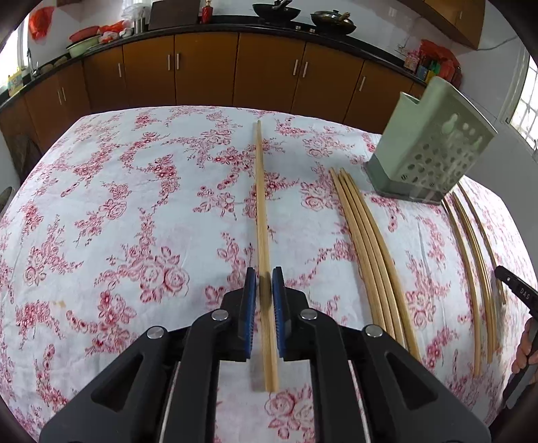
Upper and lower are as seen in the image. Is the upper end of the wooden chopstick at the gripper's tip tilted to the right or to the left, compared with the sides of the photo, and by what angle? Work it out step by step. Ends: upper 257,120; lower 271,392
Result: Left by 3°
